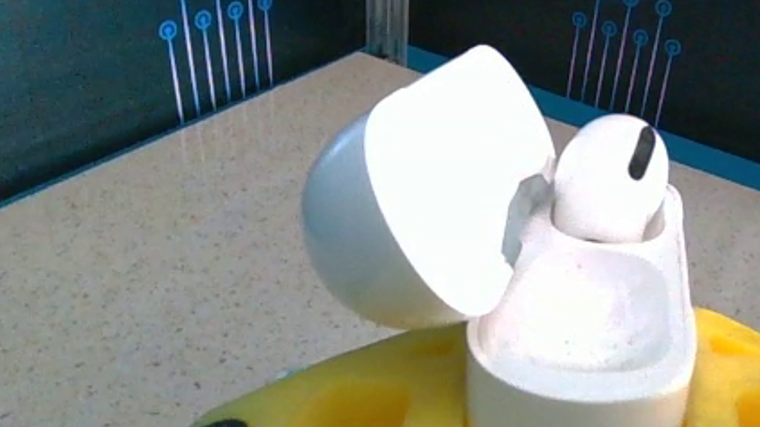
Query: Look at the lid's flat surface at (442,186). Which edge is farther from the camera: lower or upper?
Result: the upper edge
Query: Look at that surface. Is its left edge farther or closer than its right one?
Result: closer
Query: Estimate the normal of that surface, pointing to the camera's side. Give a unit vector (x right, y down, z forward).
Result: (0.78, -0.39, -0.49)
